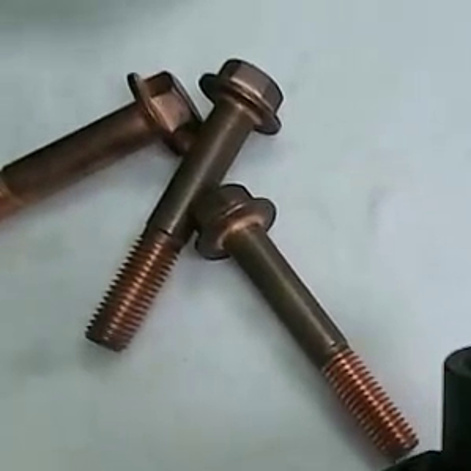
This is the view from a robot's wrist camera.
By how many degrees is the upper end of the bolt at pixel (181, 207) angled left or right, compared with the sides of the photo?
Right by 30 degrees
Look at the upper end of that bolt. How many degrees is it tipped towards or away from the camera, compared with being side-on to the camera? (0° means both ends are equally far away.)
Away from the camera by 8 degrees
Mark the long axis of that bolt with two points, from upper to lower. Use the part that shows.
(259, 69) and (102, 345)
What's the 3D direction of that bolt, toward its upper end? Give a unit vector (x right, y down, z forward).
[0.48, -0.87, 0.13]
